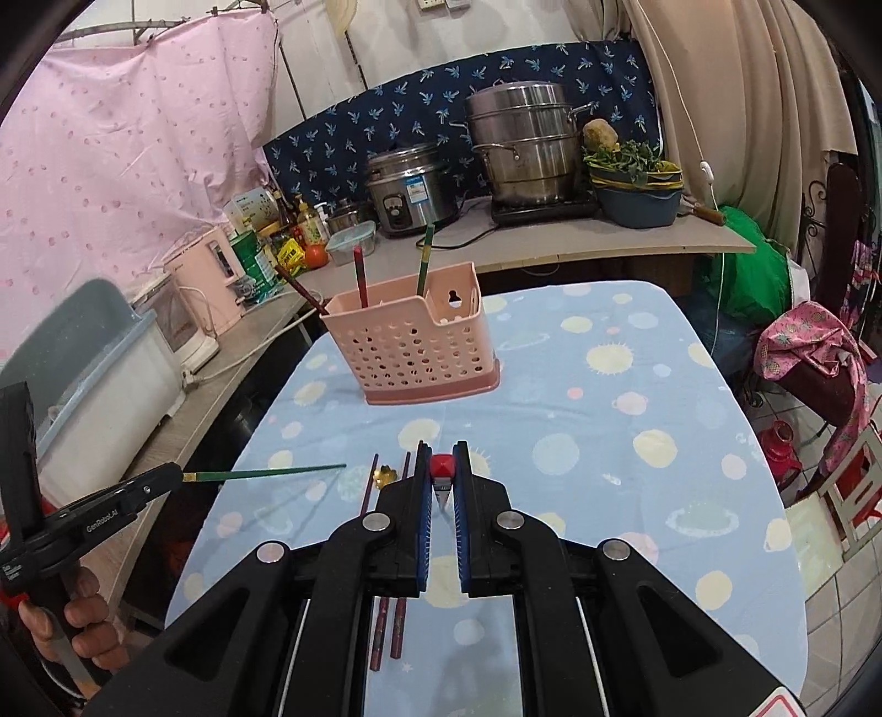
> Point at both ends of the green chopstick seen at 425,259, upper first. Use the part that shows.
430,223 and 419,296
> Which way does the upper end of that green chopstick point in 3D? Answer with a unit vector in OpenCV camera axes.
(0.15, -0.70, -0.70)
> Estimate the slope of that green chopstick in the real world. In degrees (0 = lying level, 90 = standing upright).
63 deg
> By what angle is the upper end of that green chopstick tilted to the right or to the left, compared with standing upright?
24 deg to the right
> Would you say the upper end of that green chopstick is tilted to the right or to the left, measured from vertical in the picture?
to the right
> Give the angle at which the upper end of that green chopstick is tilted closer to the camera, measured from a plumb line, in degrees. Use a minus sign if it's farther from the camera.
13
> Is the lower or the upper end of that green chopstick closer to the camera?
the upper end
